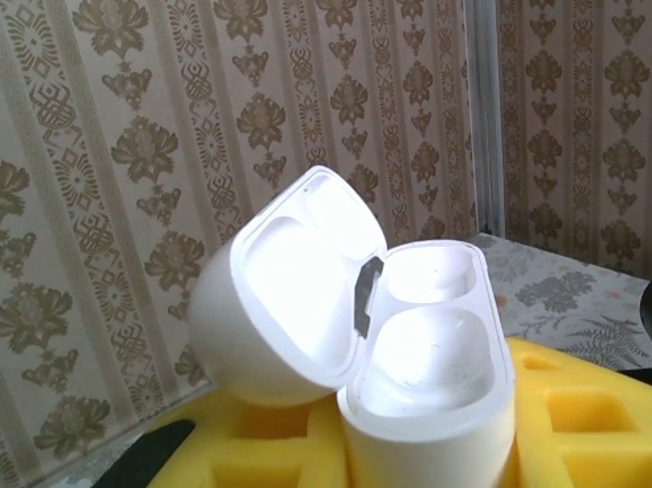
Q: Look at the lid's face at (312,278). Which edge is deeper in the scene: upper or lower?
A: Upper.
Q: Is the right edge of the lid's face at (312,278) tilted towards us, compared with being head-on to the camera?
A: No.
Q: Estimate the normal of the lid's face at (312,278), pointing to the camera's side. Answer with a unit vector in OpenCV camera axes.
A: [0.72, -0.57, -0.40]
